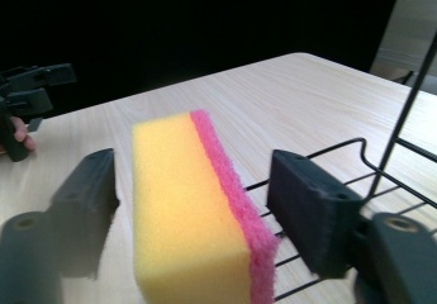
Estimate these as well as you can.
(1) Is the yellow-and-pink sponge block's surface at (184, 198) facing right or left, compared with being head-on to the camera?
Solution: Left.
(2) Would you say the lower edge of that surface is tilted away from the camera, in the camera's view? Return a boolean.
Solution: False
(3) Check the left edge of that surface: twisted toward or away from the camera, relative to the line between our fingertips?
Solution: Away from the camera.
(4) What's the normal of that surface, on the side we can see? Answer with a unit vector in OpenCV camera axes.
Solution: (-0.08, -0.81, -0.59)
